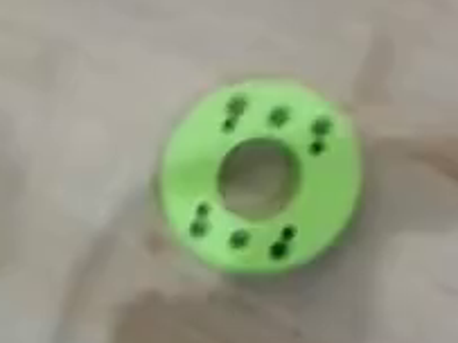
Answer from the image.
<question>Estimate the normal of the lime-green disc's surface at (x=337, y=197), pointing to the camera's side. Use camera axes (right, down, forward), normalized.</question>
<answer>x=0.05, y=-0.06, z=-1.00</answer>
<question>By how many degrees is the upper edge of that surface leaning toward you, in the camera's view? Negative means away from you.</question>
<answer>-2</answer>
